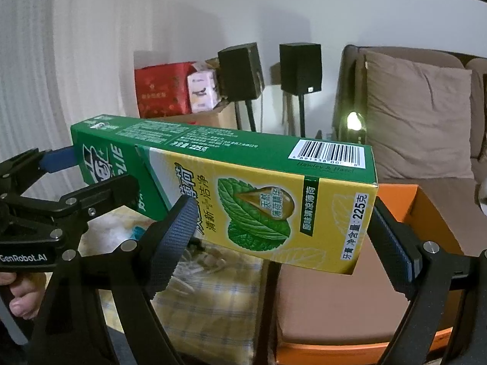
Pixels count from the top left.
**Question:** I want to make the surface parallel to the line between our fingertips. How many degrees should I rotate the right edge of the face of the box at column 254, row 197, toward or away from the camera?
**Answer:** turn it away from the camera by 17 degrees

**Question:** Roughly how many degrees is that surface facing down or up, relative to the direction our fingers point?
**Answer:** down by 4 degrees

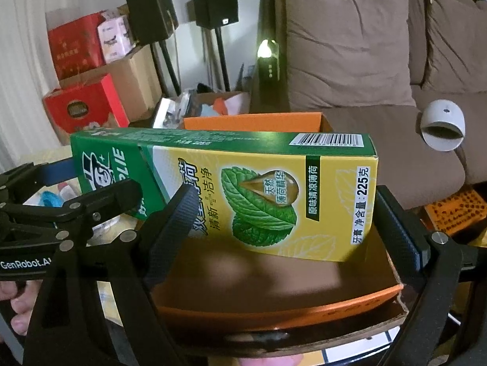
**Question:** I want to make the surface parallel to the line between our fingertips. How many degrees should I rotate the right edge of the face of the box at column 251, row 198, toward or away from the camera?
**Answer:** turn it away from the camera by 14 degrees

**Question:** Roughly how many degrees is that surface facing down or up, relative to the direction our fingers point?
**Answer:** up by 4 degrees

